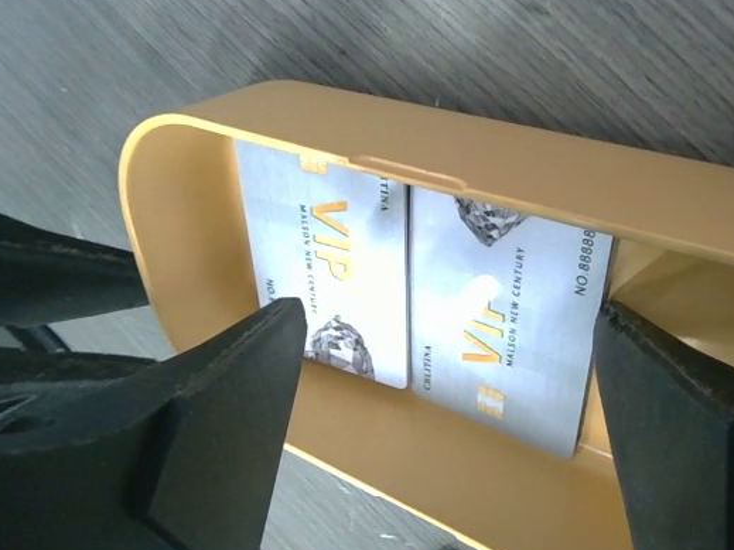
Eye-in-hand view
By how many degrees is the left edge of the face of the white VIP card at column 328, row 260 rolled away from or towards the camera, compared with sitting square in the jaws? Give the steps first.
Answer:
Normal (right, down, forward): x=-0.51, y=0.49, z=-0.71
Line between the fingertips: x=0.99, y=0.00, z=-0.14
Result: 24 deg away from the camera.
